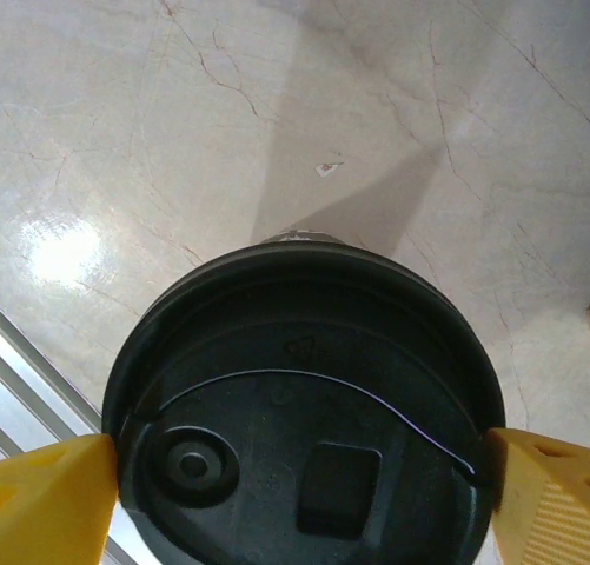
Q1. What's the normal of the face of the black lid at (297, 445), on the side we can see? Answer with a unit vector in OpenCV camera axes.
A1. [-0.04, 0.15, -0.99]

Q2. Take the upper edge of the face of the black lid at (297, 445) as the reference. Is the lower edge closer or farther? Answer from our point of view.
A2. Farther.

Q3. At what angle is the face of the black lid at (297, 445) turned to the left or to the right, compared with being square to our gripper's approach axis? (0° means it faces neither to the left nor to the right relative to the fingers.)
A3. 3° to the left.

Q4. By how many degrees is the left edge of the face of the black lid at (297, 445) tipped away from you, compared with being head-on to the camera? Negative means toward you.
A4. 3

